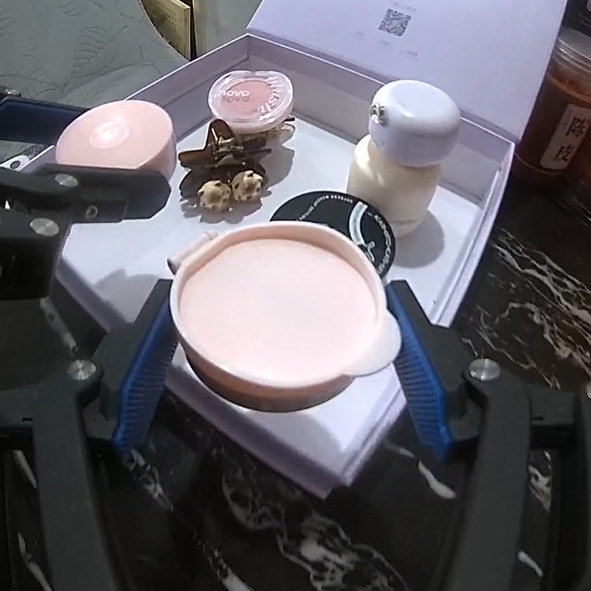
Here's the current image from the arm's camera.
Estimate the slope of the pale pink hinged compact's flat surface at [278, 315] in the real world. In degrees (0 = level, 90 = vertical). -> 8 deg
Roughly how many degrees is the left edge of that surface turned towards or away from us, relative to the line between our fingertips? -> 2 deg towards
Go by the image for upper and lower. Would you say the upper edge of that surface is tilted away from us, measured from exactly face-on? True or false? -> true
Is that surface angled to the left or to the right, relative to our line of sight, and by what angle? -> 2 deg right
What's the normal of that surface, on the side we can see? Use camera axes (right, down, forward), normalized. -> x=0.06, y=-0.59, z=-0.80
